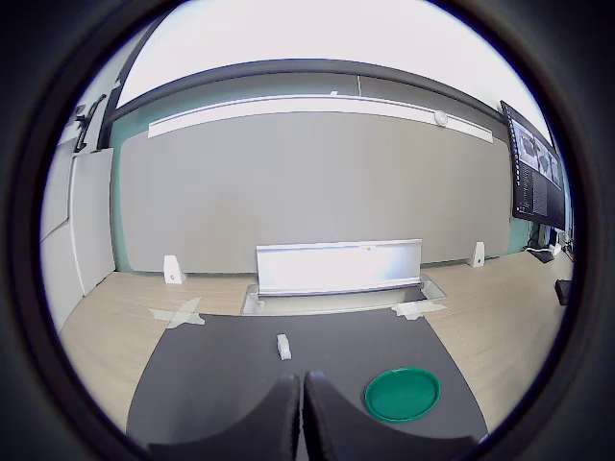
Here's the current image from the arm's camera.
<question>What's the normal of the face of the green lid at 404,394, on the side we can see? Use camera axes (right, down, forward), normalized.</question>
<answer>[-0.03, -0.96, -0.28]</answer>
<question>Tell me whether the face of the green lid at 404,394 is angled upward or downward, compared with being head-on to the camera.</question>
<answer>Upward.</answer>
